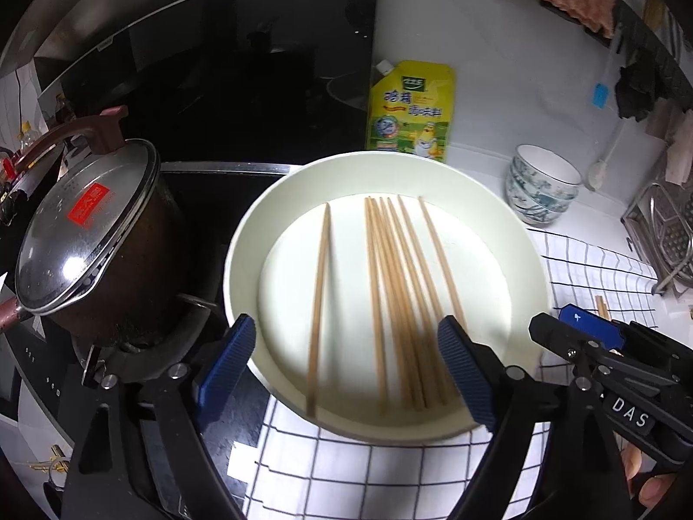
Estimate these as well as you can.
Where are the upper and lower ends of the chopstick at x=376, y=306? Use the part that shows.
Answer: x=366, y=197 and x=383, y=414
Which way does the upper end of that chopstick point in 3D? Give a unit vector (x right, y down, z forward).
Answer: [-0.02, -0.84, 0.54]
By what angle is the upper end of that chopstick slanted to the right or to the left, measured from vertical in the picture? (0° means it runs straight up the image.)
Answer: Left by 5°.
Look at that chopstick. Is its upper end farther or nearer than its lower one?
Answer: Farther.
